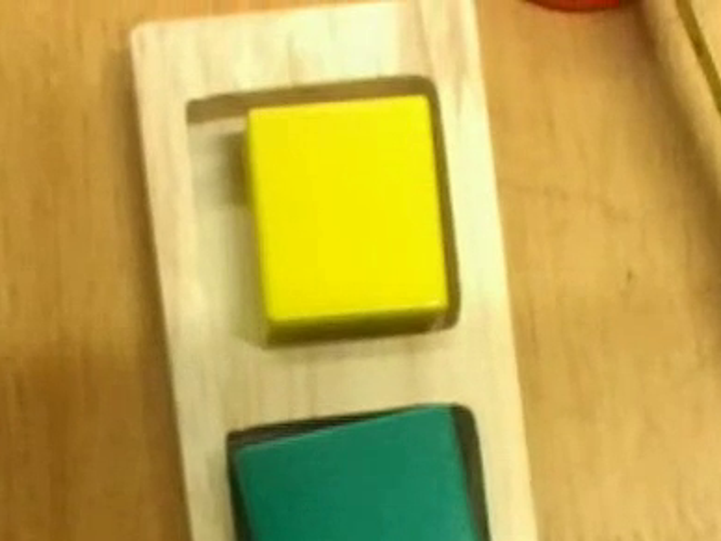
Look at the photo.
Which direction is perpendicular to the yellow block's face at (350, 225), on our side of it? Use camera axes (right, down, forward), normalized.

(0.13, -0.26, -0.96)

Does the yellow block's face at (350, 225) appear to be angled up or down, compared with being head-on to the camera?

up

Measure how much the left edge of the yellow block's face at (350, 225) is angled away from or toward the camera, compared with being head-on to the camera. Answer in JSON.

{"direction": "toward", "degrees": 7}

